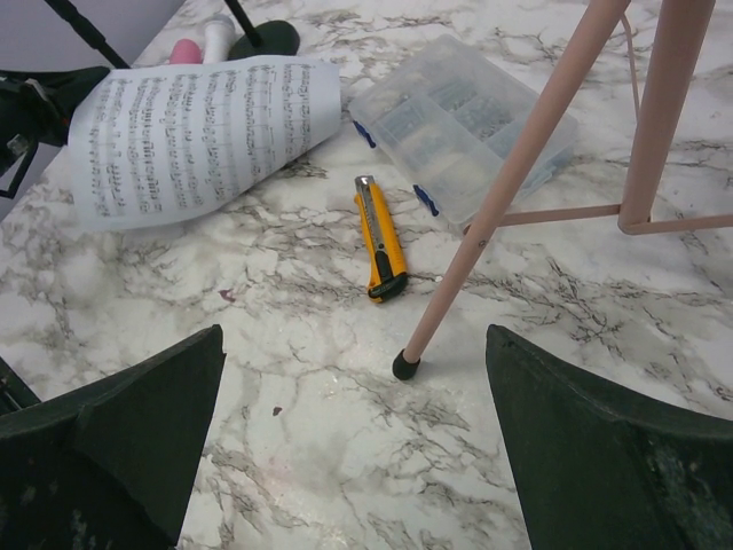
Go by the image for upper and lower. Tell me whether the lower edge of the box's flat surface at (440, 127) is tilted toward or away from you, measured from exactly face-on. Toward.
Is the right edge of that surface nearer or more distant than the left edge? Nearer.
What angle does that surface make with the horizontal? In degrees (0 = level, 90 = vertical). 1 degree.
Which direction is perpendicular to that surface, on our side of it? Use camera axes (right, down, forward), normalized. [-0.34, -0.44, -0.83]
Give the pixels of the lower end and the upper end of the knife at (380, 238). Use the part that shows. (395, 299) and (364, 175)
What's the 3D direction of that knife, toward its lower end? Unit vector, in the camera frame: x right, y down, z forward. [0.18, 0.83, -0.53]
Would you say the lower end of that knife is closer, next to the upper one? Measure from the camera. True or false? True.
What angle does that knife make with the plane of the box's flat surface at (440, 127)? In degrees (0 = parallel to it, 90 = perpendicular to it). 1 degree.
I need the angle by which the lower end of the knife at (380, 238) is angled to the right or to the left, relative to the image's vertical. Right by 14 degrees.
